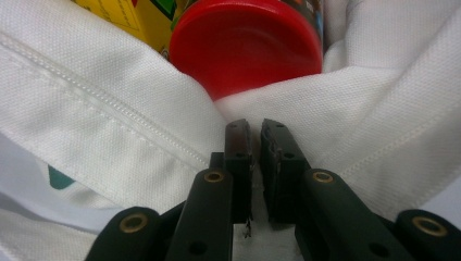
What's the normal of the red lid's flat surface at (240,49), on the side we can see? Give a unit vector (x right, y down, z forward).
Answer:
x=-0.17, y=0.83, z=-0.54
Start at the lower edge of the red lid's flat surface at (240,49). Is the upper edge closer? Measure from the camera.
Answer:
yes
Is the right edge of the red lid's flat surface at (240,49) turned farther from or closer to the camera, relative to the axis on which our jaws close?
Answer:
closer
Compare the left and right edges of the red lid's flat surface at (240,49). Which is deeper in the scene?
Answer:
left
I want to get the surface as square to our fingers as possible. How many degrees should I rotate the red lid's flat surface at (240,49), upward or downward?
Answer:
turn it up by 39°
